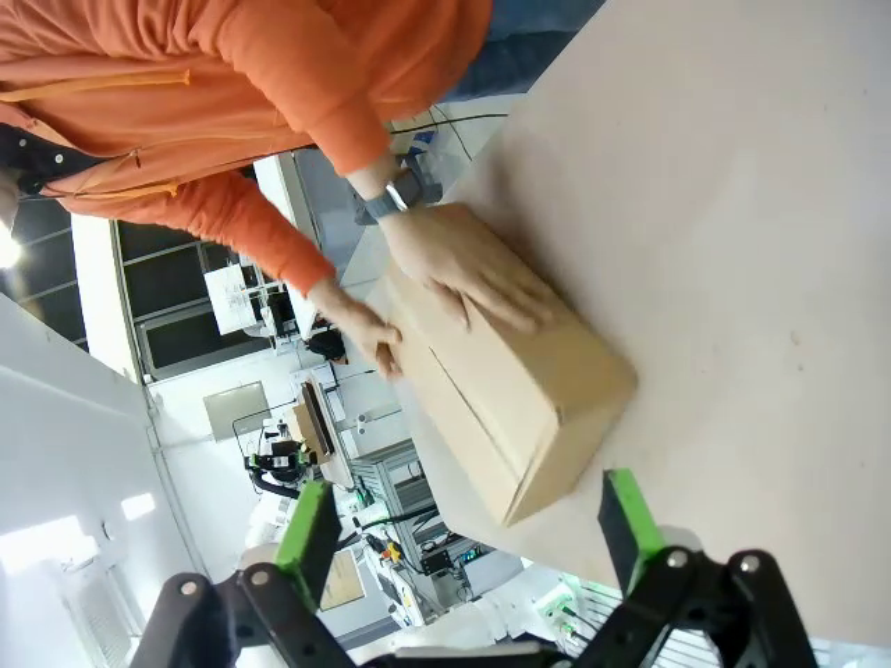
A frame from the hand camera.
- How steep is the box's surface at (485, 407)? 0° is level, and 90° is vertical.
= 1°
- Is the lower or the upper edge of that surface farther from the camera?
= lower
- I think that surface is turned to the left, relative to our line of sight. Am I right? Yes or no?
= yes
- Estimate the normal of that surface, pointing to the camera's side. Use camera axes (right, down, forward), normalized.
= (-0.87, 0.30, -0.40)
